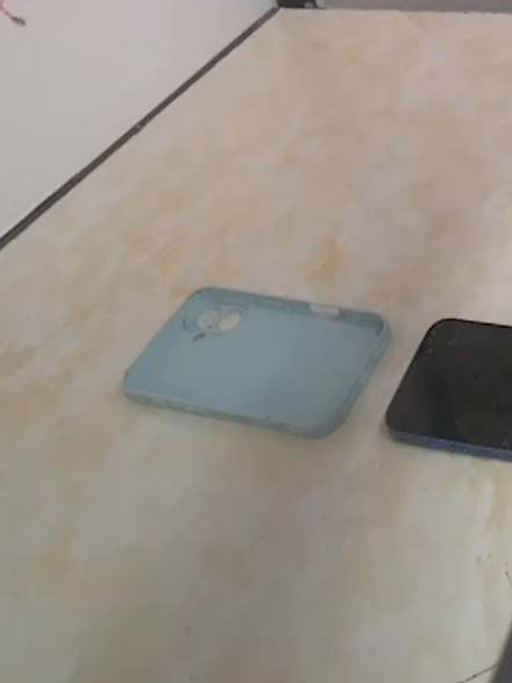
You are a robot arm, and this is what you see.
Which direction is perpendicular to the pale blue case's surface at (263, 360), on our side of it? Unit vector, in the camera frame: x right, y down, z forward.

x=-0.37, y=-0.66, z=-0.65

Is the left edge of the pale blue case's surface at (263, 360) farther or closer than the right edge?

farther

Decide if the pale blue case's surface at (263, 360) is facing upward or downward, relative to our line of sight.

upward

